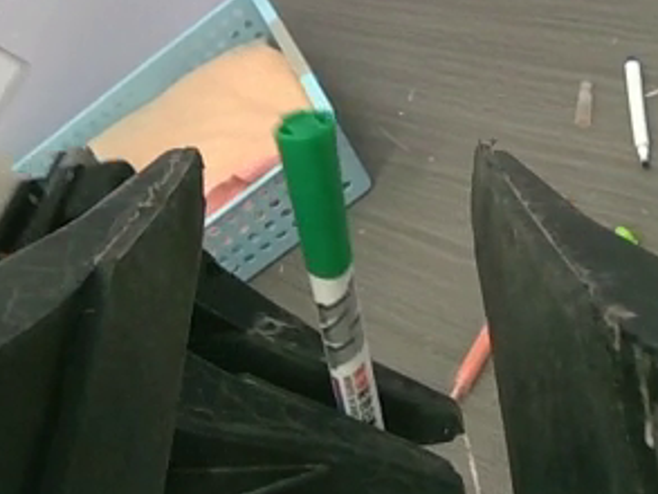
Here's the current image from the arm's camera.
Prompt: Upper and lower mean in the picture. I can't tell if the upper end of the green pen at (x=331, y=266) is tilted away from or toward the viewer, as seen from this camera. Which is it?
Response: toward the viewer

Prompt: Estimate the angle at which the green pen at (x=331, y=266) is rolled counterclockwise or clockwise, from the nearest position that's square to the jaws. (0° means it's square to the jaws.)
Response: counterclockwise by 7 deg

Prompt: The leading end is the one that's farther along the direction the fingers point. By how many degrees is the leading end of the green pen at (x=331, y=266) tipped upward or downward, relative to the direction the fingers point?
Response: upward by 75 deg

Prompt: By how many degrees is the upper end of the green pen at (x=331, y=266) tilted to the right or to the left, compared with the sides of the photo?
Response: to the left by 11 deg

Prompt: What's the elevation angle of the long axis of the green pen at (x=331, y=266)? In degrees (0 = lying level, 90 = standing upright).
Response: 64 deg

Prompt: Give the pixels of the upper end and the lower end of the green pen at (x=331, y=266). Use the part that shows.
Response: (x=301, y=112) and (x=362, y=432)

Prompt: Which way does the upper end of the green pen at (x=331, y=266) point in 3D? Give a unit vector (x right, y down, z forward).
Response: [-0.13, -0.68, -0.72]

